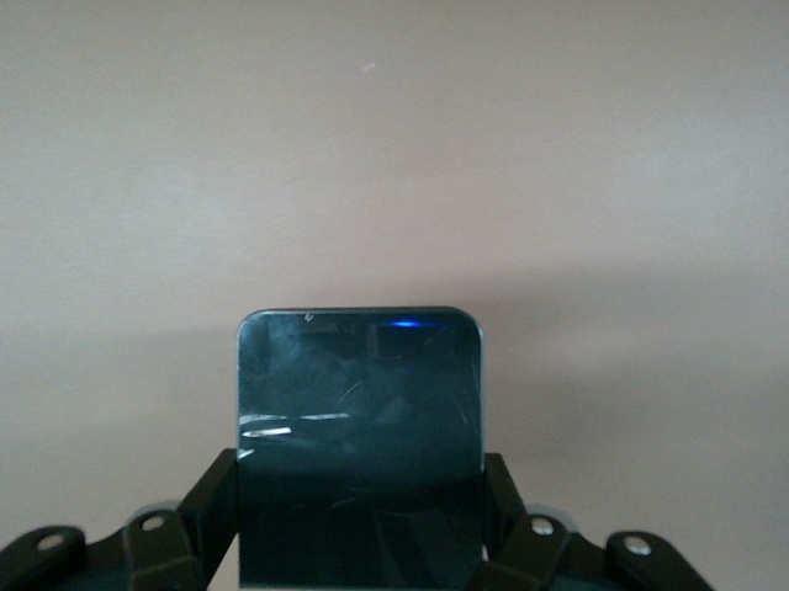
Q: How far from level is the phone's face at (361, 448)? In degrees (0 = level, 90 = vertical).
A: 11°.
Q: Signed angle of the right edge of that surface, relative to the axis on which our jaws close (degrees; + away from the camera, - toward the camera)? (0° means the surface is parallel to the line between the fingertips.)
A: -4
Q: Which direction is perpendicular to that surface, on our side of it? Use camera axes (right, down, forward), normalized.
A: [-0.07, -0.09, -0.99]
